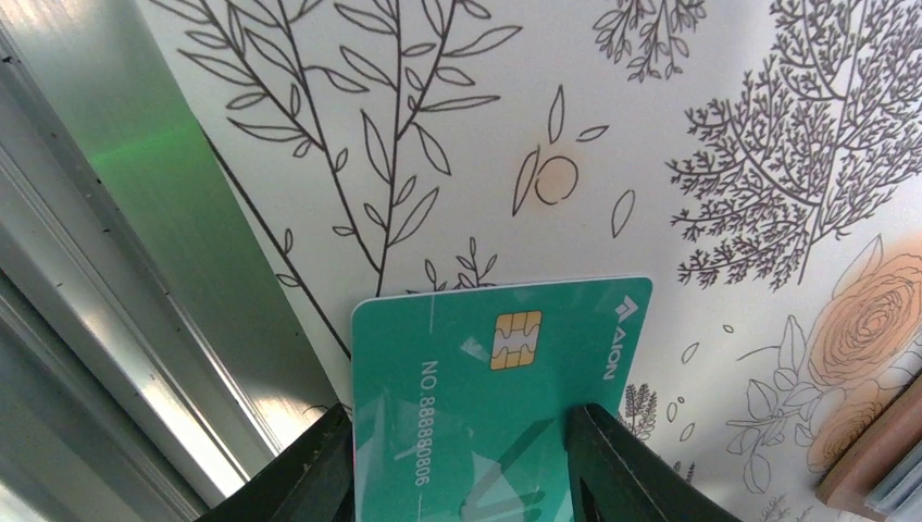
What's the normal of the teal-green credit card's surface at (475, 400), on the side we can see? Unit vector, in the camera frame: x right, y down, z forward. [0.30, 0.40, -0.87]
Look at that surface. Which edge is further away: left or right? right
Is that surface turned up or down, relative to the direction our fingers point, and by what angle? 0°
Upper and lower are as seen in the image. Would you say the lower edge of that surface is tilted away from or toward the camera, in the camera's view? away
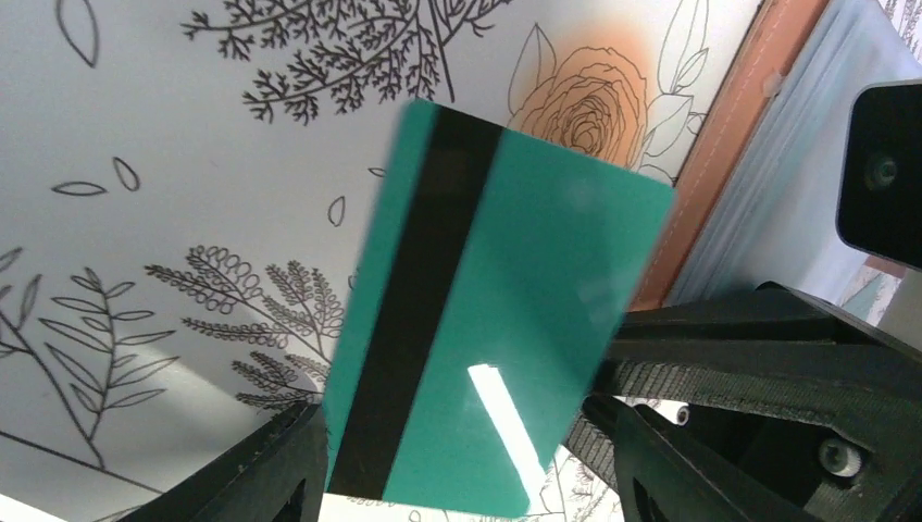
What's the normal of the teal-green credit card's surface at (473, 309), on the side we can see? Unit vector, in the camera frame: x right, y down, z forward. [0.18, 0.35, -0.92]
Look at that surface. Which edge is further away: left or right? right
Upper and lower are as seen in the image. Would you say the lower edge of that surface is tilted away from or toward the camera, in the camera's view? away
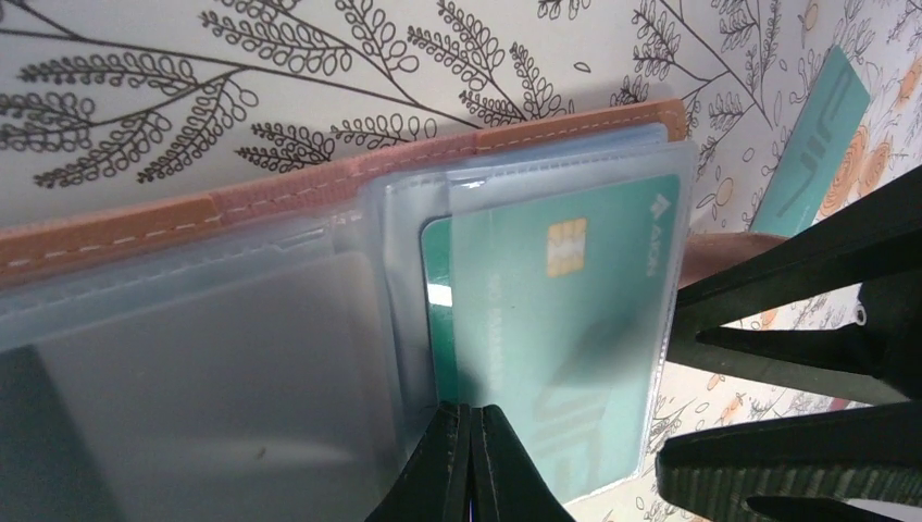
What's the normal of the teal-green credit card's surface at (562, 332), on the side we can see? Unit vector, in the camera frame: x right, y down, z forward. [0.44, 0.38, -0.82]
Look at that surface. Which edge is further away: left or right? right
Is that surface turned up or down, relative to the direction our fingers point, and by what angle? 0°
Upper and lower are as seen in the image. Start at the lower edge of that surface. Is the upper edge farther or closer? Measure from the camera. closer
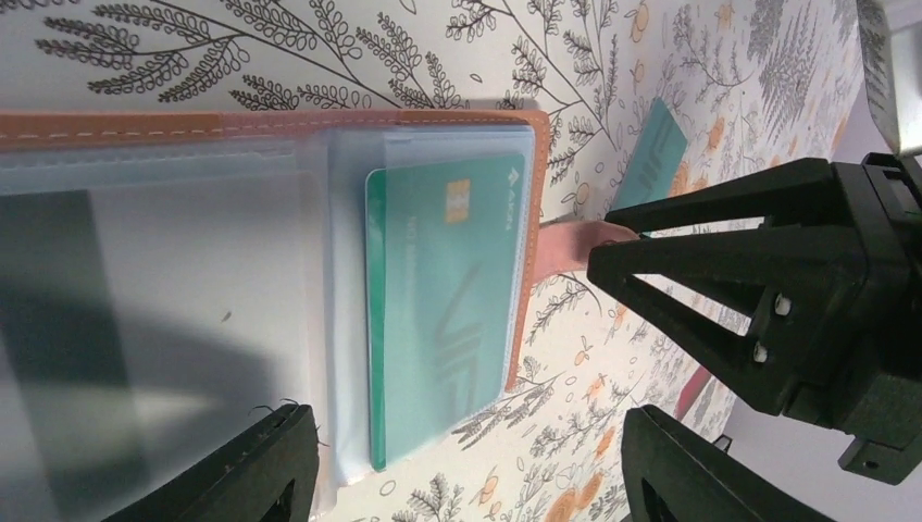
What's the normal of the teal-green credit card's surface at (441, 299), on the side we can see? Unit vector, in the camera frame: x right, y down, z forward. [0.71, 0.31, -0.64]
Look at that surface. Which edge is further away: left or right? right
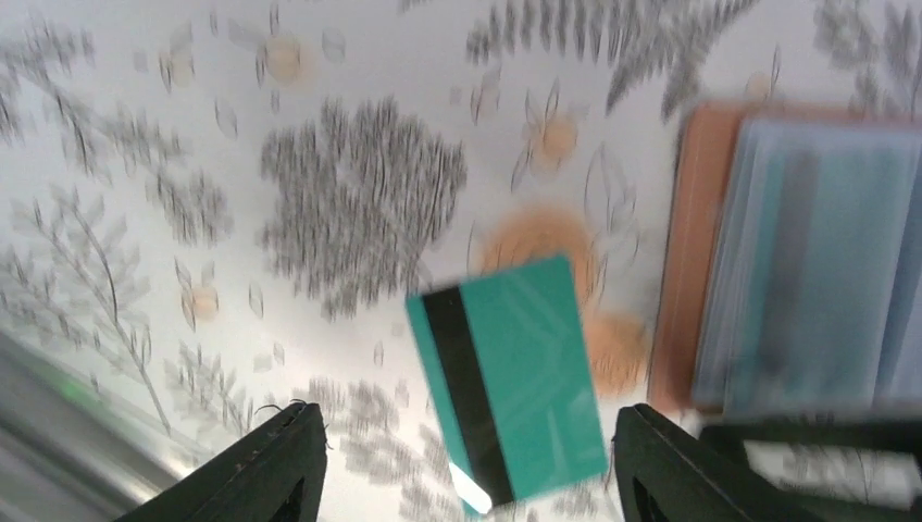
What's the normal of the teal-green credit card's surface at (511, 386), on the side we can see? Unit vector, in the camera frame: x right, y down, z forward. [0.15, 0.21, -0.97]
